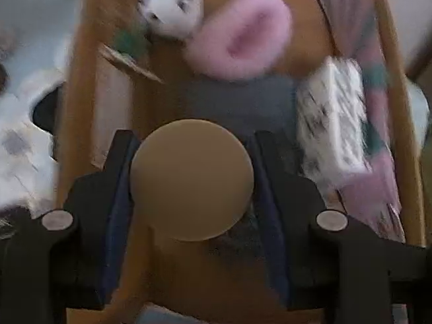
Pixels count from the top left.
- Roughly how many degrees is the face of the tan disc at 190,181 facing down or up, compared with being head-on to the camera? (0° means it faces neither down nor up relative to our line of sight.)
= Down by 5 deg
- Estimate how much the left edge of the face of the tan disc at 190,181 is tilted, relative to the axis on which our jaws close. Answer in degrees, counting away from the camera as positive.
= 2
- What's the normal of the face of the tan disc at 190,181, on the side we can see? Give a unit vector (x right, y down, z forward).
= [0.03, 0.04, -1.00]
